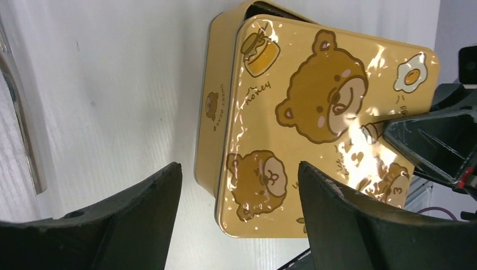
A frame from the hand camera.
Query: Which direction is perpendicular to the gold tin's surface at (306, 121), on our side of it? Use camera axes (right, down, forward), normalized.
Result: (0.19, 0.18, -0.96)
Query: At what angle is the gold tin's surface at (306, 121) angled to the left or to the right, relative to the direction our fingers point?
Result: 15 degrees right
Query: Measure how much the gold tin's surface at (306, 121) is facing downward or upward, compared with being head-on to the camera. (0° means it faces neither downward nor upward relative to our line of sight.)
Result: 8 degrees down
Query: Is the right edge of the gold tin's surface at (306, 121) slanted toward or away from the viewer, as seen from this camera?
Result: Away
